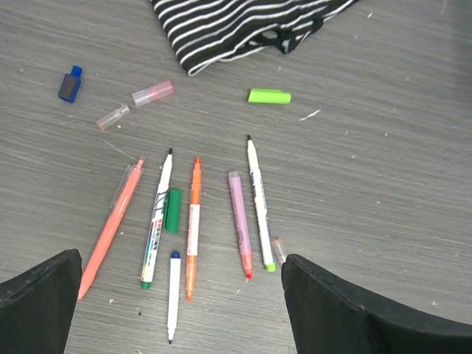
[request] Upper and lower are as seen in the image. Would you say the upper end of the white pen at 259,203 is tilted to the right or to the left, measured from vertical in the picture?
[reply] left
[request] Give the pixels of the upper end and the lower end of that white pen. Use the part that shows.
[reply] 249,135 and 270,271
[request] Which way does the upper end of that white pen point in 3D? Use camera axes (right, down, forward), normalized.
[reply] x=-0.15, y=-0.98, z=0.09
